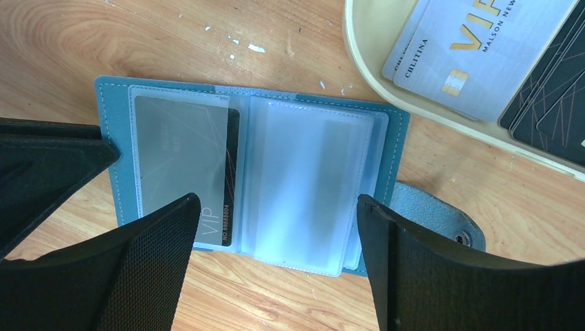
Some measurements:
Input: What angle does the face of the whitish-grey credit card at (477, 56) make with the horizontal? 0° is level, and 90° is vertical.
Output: 1°
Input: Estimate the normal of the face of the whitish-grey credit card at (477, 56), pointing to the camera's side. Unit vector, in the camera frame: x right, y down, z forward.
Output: [-0.10, 0.34, -0.94]
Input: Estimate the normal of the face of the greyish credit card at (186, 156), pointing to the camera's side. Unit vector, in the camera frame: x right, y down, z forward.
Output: [-0.04, 0.37, -0.93]
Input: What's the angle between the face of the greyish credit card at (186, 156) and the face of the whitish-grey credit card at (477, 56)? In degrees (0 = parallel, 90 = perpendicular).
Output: 4°
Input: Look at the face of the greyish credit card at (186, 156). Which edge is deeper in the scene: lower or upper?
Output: the lower edge
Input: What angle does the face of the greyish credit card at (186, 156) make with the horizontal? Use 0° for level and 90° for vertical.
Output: 4°
